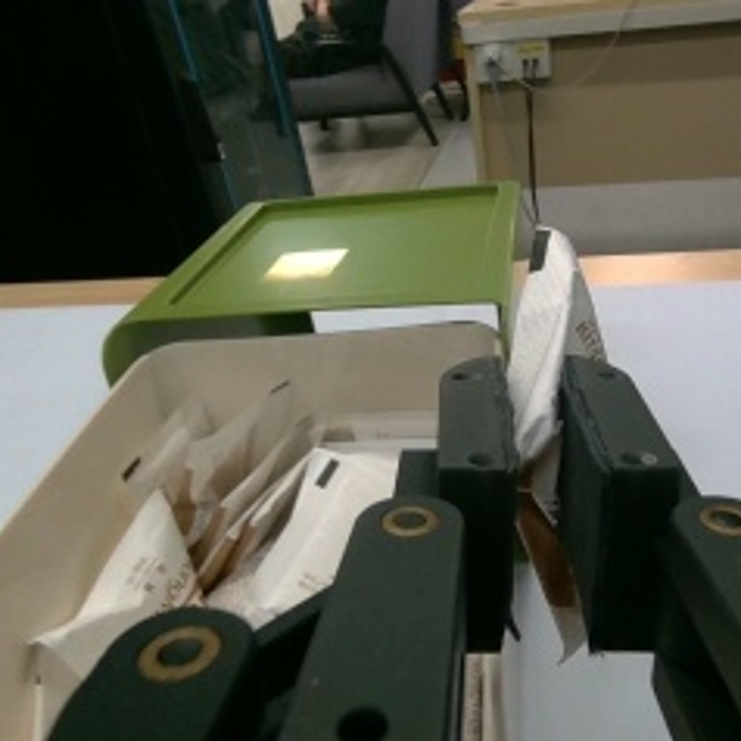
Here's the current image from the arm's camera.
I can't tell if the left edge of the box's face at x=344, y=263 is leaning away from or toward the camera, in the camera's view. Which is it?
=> away from the camera
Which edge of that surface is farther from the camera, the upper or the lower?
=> the upper edge
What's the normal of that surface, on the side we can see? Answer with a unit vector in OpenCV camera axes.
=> (-0.20, -0.84, -0.50)
